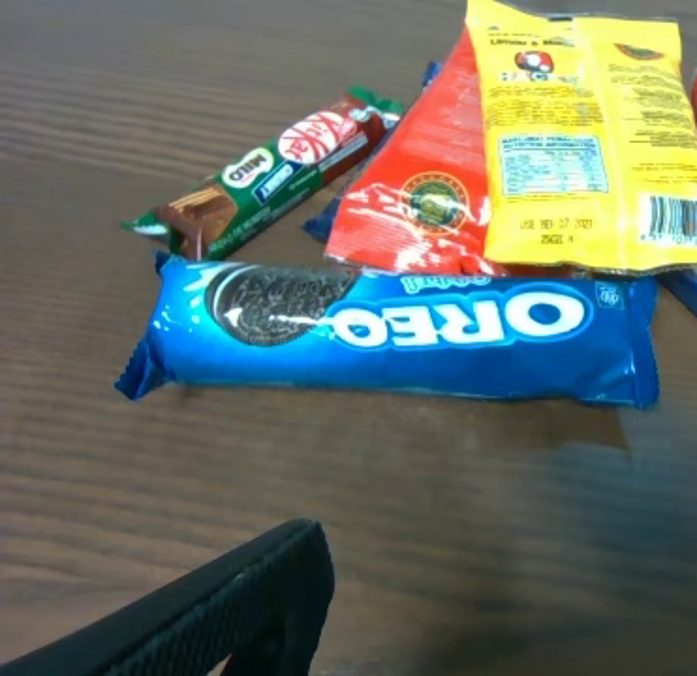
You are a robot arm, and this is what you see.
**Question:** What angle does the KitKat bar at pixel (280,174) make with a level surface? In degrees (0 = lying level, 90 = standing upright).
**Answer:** 0°

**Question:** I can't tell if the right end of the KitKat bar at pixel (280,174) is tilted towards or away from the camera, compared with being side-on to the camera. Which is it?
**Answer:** Away

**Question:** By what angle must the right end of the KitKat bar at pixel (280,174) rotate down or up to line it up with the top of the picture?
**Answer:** Turn it 34° down

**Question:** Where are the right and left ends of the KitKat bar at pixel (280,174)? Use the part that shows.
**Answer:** (394,98) and (155,258)

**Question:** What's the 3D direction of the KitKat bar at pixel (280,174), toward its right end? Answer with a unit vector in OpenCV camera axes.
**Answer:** x=0.64, y=-0.67, z=0.38

